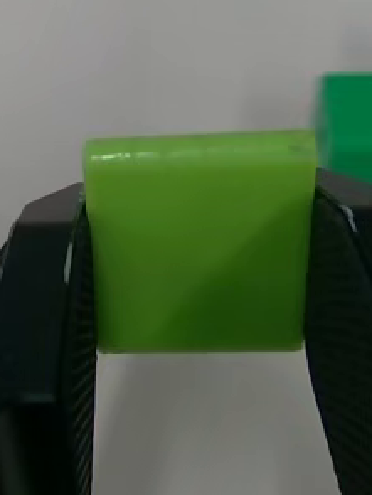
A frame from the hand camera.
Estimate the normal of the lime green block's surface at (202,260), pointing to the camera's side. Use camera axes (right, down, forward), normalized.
x=0.03, y=0.56, z=-0.83
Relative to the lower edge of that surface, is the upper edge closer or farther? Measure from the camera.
Closer.
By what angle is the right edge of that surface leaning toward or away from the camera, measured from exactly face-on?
3° away from the camera.
